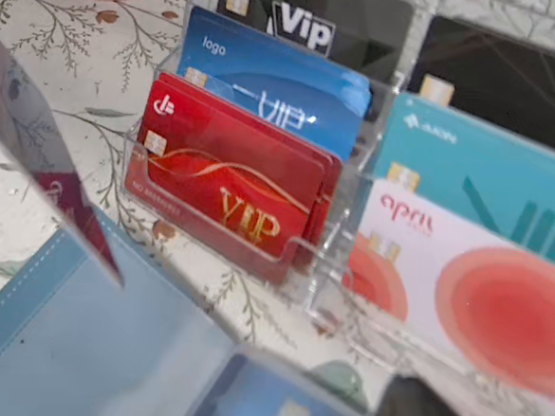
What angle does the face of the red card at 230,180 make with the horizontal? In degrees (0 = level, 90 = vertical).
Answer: 62 degrees
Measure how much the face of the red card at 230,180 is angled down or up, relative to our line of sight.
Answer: down by 13 degrees
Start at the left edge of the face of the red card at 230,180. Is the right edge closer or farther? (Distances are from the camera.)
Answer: closer
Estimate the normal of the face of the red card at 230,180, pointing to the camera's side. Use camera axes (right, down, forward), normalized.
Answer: [-0.37, 0.24, -0.90]
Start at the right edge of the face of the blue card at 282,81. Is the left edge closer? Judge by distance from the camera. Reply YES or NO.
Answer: NO
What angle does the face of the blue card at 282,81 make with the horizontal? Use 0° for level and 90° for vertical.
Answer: 59 degrees
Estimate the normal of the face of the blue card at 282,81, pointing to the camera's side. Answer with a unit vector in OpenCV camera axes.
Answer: [-0.37, 0.20, -0.91]
